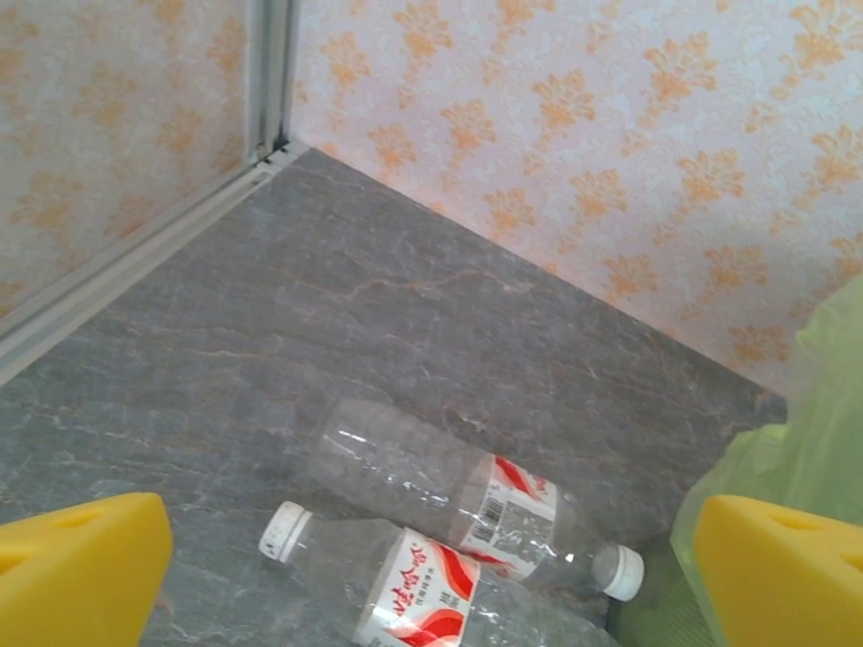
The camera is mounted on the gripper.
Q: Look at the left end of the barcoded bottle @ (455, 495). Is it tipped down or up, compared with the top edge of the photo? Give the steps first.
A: Ends: left (293, 412); right (638, 588)
Result: up
